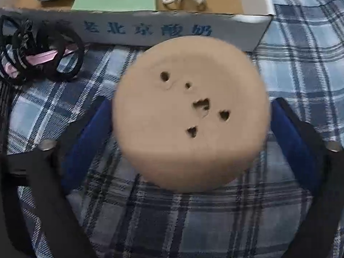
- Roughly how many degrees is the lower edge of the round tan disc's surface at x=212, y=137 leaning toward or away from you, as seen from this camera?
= 4° away.
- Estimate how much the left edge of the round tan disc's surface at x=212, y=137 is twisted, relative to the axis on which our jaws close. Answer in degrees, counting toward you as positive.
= -8
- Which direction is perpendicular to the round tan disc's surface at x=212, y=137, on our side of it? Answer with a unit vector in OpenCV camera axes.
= [-0.20, 0.02, -0.98]
